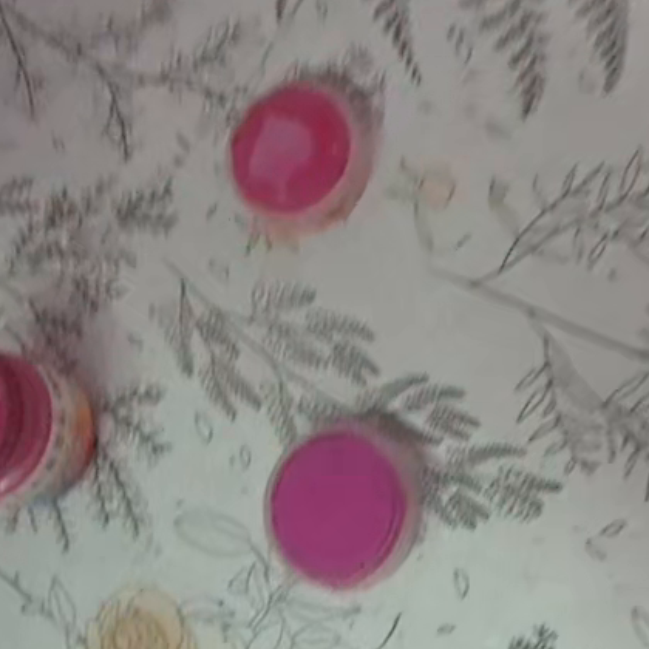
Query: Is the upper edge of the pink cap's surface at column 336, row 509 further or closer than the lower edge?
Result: Further
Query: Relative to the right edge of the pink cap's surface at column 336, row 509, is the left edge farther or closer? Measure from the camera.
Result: Farther
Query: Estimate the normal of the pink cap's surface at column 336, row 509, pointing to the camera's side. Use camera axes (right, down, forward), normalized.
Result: [-0.36, -0.29, -0.89]
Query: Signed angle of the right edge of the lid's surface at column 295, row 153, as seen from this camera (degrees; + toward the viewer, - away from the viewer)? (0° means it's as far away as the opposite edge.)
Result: 23
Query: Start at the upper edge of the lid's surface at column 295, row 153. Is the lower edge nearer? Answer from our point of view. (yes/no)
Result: Yes
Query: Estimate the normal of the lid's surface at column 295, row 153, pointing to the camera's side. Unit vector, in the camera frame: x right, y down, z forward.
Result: [-0.34, -0.27, -0.90]
